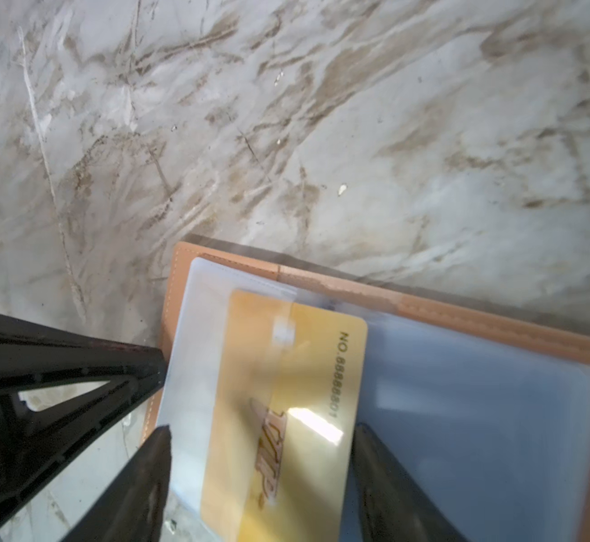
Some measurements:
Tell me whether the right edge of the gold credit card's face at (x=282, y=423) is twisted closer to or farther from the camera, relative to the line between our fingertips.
closer
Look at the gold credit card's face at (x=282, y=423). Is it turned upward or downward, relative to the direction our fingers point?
up
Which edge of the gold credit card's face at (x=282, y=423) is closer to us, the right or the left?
right
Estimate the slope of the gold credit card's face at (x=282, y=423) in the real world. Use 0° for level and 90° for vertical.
2°
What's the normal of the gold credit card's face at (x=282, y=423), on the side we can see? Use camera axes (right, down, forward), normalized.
(-0.43, -0.08, -0.90)
